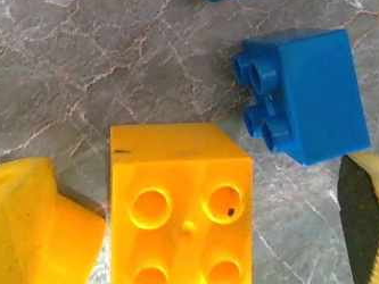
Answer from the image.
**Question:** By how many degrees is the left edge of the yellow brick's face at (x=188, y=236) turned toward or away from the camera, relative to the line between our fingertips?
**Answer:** 12° toward

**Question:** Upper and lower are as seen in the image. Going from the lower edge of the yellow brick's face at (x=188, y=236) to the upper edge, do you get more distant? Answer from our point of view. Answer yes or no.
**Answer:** no

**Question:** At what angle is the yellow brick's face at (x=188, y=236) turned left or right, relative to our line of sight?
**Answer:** 11° right

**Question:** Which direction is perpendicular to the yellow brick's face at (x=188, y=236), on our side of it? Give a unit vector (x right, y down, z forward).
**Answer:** (0.18, 0.17, -0.97)

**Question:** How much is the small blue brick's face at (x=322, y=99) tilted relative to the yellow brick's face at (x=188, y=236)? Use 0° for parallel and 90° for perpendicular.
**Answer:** 5°

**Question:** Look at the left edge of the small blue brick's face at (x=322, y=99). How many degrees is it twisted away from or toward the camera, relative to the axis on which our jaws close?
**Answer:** 12° toward

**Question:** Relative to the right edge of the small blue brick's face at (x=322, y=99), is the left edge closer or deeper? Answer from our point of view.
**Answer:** closer

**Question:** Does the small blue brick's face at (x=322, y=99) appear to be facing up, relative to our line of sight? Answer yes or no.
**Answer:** no

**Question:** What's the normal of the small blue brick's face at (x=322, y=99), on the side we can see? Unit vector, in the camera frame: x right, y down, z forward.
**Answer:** (0.18, 0.25, -0.95)

